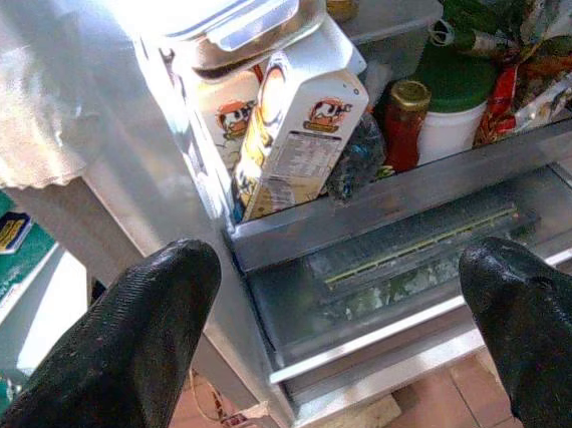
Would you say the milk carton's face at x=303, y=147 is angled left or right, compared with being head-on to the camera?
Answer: right
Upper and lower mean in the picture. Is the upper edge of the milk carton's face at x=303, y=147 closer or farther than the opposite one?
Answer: closer
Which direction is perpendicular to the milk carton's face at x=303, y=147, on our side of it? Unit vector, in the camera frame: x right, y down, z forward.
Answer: x=0.22, y=0.76, z=-0.62
